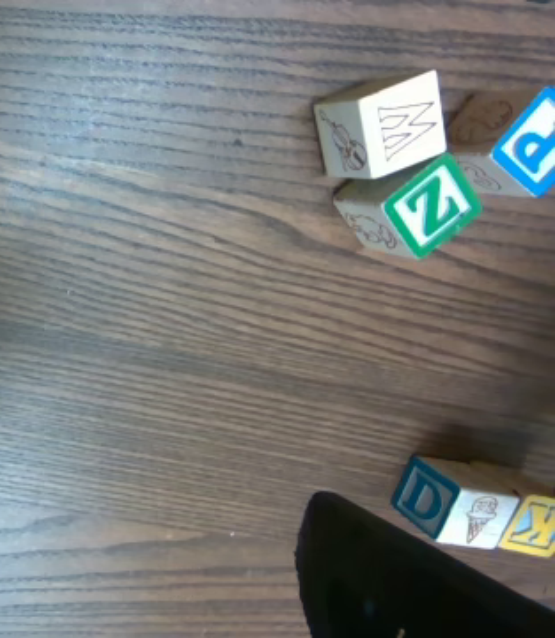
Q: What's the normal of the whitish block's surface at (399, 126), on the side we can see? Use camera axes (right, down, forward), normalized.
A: x=0.48, y=0.28, z=-0.83
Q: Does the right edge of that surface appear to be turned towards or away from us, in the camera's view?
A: away from us
